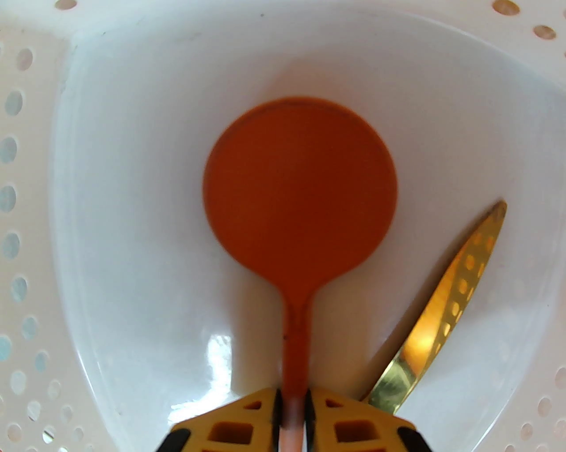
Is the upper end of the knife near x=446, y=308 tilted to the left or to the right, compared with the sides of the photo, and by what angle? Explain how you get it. Ends: upper x=497, y=197; lower x=375, y=410
Result: right by 30 degrees
